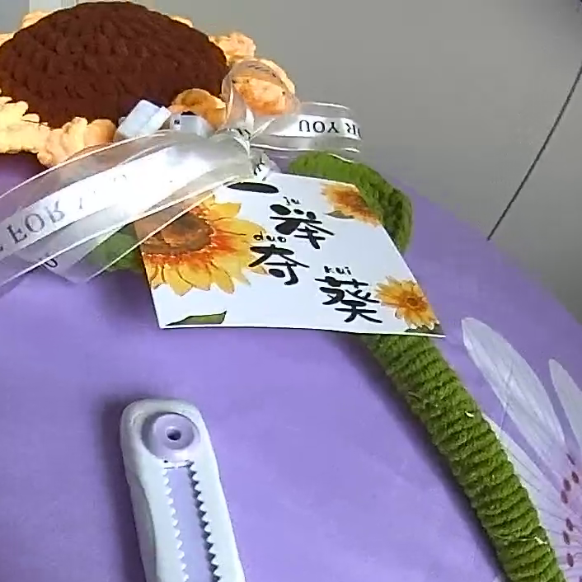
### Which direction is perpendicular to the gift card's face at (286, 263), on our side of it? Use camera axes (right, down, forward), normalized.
(0.33, -0.66, -0.68)

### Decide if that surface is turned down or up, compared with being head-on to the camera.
up

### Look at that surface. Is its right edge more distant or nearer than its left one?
more distant

